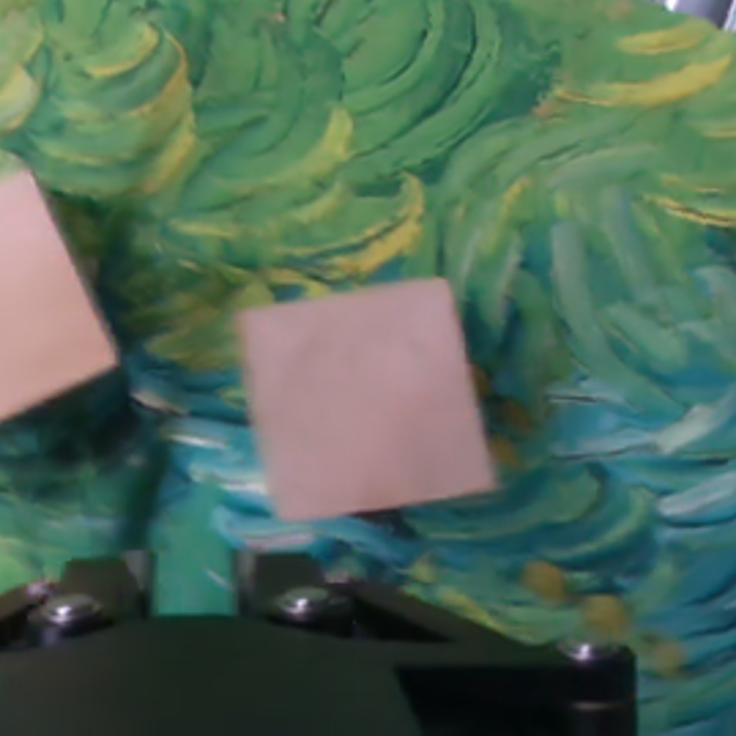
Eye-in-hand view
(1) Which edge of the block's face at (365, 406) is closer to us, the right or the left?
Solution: left
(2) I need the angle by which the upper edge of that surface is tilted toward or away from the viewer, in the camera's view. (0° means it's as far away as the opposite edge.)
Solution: toward by 4 degrees
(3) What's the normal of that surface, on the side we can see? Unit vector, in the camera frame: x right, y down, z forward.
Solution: (0.17, 0.04, -0.99)
